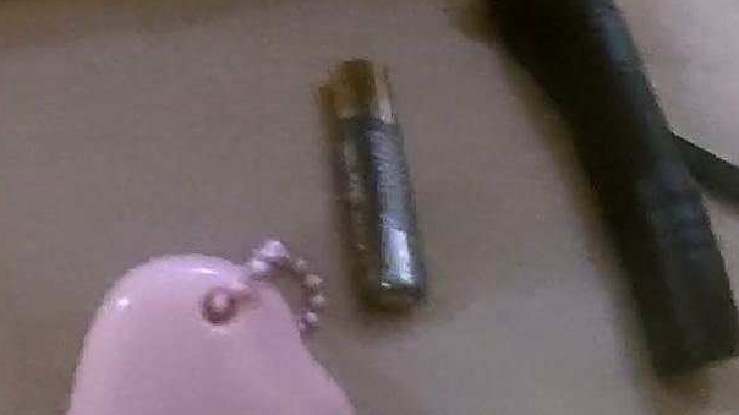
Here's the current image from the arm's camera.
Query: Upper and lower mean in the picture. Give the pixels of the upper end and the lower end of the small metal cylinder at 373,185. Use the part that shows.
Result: 349,60 and 391,311
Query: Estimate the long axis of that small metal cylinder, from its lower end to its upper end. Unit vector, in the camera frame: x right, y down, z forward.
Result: [-0.13, -0.93, 0.34]
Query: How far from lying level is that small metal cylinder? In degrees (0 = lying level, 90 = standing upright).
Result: 3°.
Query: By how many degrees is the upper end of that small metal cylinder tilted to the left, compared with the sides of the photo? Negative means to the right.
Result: 9
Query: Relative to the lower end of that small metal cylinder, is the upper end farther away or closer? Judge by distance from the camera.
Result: Farther away.
